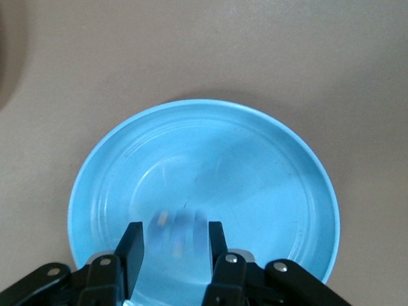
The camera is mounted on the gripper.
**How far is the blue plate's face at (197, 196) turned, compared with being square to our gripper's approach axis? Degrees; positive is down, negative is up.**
3

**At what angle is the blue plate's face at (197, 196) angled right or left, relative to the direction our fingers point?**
4 degrees left

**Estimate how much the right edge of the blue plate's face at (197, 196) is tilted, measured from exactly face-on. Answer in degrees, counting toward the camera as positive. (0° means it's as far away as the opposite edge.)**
3

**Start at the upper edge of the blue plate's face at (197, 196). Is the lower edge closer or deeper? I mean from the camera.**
deeper

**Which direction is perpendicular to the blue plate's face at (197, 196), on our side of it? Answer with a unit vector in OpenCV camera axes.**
x=-0.02, y=0.23, z=-0.97

